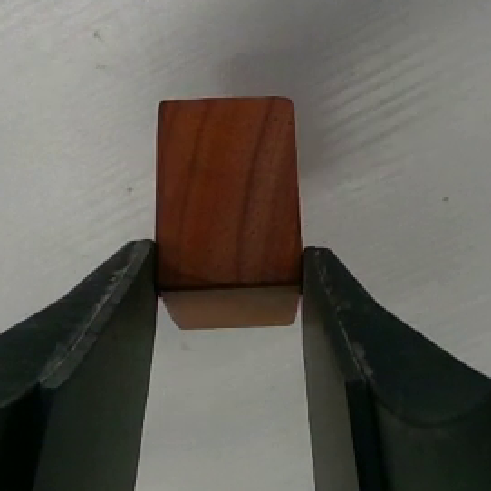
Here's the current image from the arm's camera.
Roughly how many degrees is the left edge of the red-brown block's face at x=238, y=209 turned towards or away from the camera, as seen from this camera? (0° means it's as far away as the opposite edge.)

0 degrees

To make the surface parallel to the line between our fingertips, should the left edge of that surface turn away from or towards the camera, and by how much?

turn it 2 degrees away from the camera

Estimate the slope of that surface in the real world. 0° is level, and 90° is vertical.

34 degrees

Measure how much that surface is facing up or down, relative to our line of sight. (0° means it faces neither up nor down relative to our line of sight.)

9 degrees up

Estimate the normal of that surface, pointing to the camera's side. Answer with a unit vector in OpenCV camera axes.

x=0.01, y=-0.11, z=-0.99

